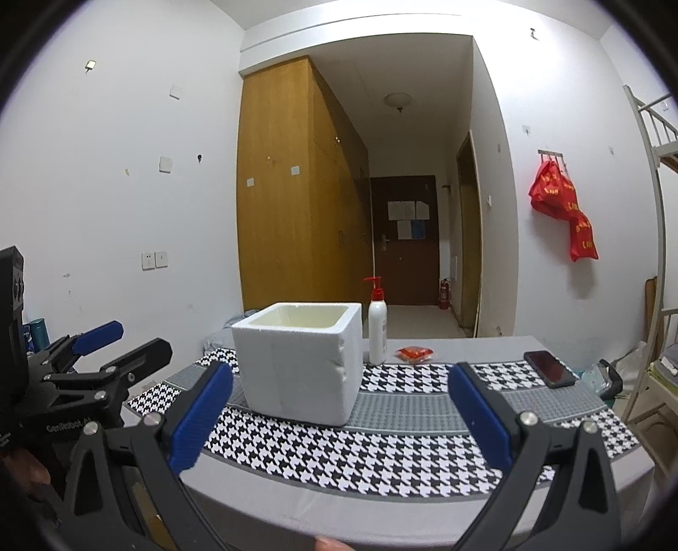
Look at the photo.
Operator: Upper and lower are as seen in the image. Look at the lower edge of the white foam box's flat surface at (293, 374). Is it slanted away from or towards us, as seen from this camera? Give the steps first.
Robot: Normal (right, down, forward): [-0.22, 0.12, -0.97]
Result: away
